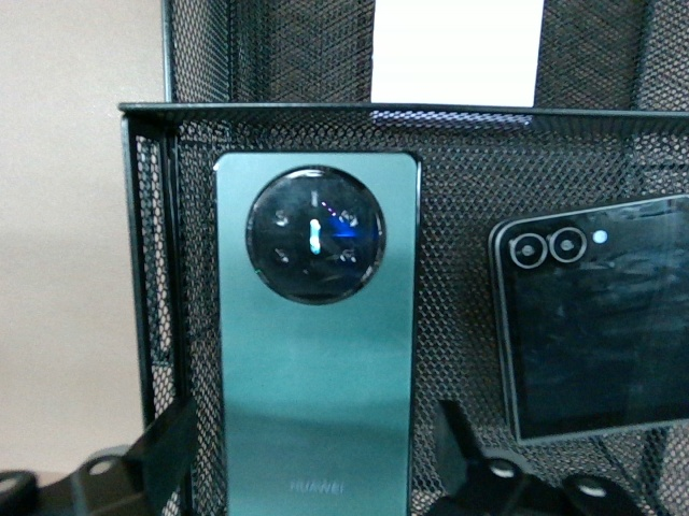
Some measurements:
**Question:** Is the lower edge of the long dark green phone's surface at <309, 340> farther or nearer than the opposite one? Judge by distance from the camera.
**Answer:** Farther.

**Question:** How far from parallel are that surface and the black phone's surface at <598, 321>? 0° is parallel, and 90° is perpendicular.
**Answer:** 2°.

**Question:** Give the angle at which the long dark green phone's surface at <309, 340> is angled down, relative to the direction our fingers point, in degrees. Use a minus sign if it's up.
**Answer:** 2

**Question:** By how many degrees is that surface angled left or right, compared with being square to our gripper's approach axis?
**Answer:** 3° left.

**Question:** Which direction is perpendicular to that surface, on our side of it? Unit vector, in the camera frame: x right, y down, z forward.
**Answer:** x=-0.05, y=0.14, z=-0.99

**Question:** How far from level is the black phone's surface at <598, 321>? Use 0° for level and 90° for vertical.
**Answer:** 2°.

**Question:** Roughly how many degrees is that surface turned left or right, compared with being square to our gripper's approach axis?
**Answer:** 5° left.

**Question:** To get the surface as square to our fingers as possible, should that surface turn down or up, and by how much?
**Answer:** Turn it 2° up.

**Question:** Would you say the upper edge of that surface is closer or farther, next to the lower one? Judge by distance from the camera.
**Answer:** Closer.

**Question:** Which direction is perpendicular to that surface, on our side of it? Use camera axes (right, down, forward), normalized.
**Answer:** x=-0.08, y=0.14, z=-0.99

